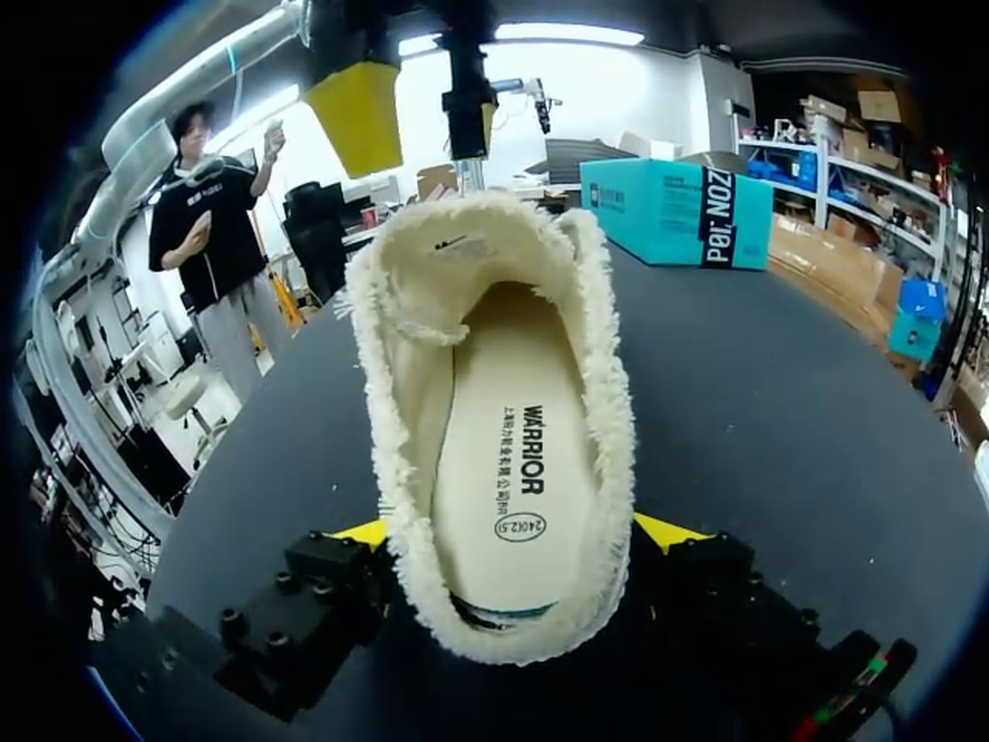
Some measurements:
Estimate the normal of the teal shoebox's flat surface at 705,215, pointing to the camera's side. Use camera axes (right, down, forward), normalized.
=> (0.01, 0.57, -0.82)
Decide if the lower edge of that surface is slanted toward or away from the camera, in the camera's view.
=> away
